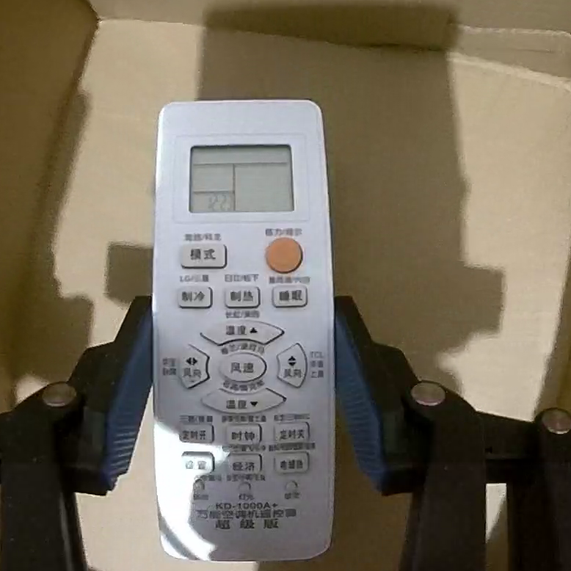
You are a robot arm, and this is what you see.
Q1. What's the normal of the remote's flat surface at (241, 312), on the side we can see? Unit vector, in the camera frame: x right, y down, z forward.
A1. x=0.06, y=-0.08, z=-1.00

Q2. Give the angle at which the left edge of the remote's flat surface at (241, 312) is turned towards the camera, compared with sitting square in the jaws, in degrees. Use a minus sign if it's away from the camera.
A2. -2

